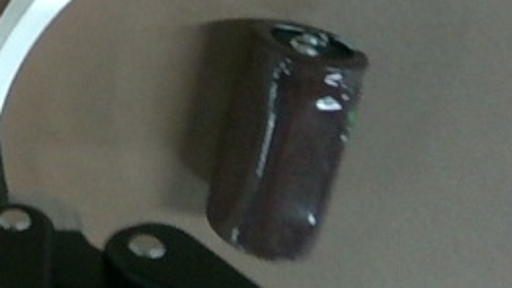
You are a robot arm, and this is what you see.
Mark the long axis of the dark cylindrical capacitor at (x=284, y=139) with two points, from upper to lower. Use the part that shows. (x=312, y=28) and (x=253, y=255)
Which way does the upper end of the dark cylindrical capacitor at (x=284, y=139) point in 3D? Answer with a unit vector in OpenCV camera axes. x=0.26, y=-0.88, z=-0.41
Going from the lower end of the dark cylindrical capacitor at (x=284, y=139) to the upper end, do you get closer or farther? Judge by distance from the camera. Closer
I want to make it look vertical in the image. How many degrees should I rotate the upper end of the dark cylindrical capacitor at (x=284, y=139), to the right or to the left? Turn it to the left by 15 degrees
